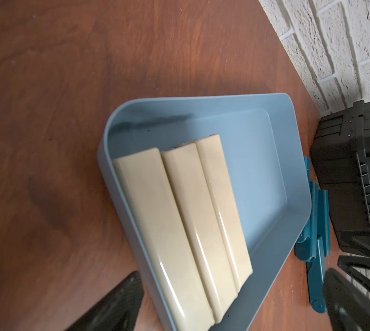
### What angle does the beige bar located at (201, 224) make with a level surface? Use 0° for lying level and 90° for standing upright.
2°.

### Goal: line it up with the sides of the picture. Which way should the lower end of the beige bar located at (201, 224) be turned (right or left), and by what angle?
Turn it 18° left.

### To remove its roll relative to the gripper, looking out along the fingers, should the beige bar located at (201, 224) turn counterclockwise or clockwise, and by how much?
Turn it 15° clockwise.

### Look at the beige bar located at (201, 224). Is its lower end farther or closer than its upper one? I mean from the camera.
Farther.

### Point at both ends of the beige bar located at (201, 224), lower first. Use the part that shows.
(230, 315) and (177, 147)

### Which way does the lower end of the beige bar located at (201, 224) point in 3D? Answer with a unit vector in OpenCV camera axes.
(0.30, 0.94, 0.14)

